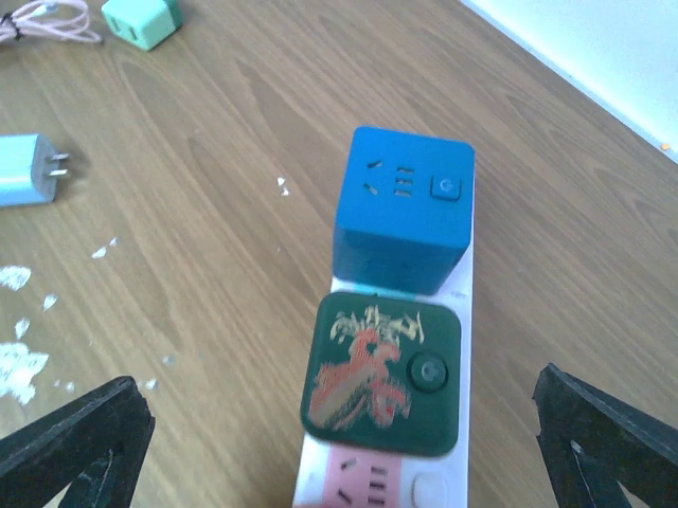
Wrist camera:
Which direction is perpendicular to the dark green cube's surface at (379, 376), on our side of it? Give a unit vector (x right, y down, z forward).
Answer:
[0.02, -0.43, -0.90]
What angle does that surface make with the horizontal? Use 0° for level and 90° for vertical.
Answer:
3 degrees
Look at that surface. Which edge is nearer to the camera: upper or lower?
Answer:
the lower edge
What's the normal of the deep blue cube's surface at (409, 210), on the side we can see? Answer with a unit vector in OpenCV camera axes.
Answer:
[0.06, -0.41, -0.91]
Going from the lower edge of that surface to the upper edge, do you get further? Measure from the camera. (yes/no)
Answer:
yes
